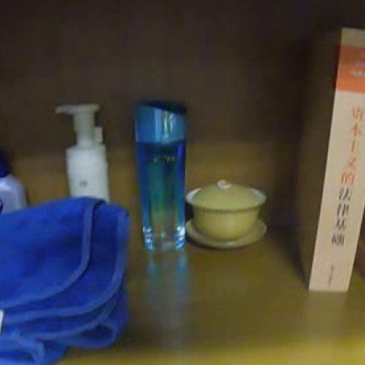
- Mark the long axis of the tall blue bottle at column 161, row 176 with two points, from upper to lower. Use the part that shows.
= column 160, row 102 and column 164, row 250
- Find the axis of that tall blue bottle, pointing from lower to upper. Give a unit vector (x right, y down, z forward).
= [-0.02, -0.95, -0.32]
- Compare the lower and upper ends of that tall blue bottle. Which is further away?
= Lower
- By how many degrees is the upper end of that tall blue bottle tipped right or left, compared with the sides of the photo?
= Left by 2°
